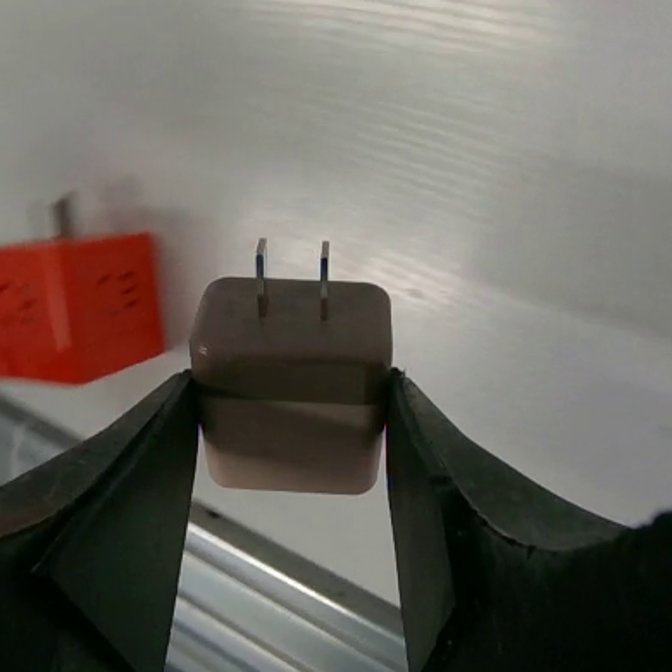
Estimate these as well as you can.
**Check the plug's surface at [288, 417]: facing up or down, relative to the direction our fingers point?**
up

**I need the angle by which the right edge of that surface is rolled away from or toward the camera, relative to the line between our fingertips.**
toward by 2°

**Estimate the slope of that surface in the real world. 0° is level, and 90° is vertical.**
33°

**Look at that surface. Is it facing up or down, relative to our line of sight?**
down

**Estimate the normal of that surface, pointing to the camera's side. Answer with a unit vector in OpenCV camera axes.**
[-0.02, 0.63, -0.78]

